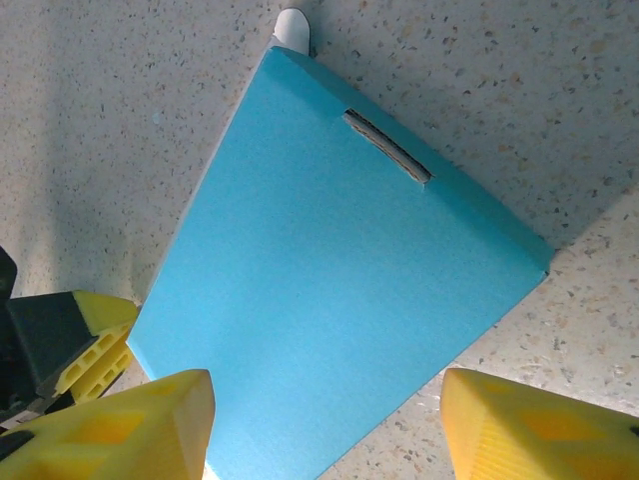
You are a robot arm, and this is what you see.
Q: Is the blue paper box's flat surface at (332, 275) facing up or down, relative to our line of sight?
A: Down
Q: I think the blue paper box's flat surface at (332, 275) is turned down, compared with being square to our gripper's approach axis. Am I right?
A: No
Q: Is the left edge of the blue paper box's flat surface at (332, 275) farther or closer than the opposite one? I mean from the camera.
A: Farther
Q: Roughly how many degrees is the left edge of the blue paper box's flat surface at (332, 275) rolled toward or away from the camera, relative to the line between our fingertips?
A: 32 degrees away
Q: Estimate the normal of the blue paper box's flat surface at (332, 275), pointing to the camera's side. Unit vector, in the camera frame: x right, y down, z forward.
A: [-0.53, 0.13, -0.84]
